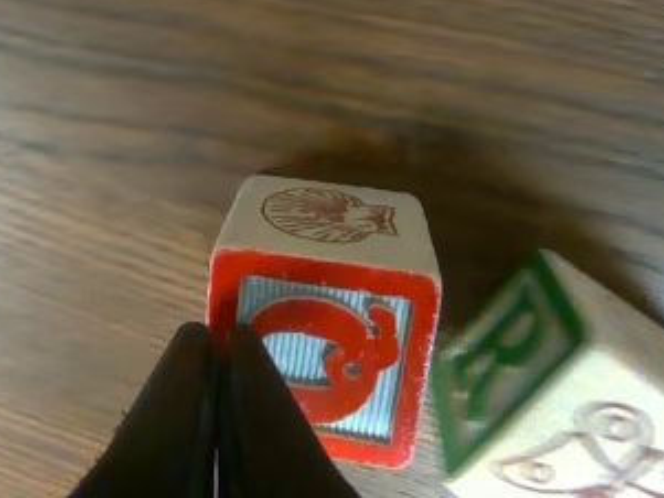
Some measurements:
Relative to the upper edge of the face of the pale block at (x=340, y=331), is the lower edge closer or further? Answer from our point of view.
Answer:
Further
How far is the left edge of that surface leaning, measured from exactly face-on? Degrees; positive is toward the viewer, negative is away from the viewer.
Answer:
2
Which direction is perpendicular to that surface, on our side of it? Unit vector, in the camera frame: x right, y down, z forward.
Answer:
x=0.03, y=0.33, z=-0.94
